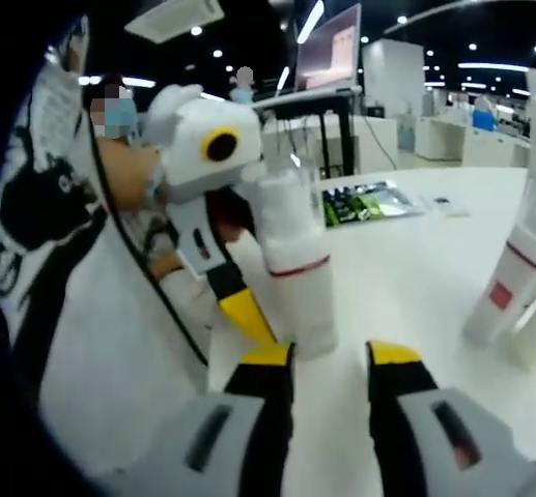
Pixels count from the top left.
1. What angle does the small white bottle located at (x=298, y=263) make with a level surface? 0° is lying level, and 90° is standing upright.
79 degrees.
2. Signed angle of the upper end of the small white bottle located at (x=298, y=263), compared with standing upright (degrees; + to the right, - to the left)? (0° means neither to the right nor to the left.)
2
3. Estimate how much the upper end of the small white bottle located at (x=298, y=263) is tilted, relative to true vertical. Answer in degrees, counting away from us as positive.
11
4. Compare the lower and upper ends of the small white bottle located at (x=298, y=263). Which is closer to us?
Upper.
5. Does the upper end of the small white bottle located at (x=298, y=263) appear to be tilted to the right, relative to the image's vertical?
No.
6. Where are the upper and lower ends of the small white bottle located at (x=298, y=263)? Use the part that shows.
(x=282, y=170) and (x=319, y=356)
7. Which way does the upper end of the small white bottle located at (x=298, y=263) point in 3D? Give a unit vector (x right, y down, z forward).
[-0.22, -0.88, -0.41]
